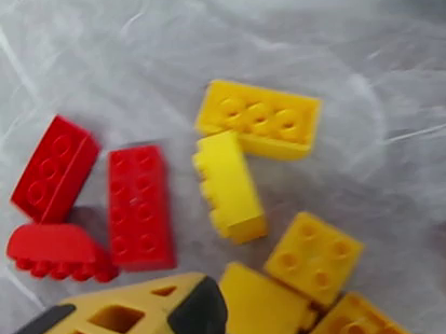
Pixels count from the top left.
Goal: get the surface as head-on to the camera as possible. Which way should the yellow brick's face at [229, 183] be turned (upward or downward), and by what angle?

Turn it down by 22 degrees

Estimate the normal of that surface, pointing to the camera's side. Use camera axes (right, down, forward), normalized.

x=-0.18, y=-0.41, z=-0.89

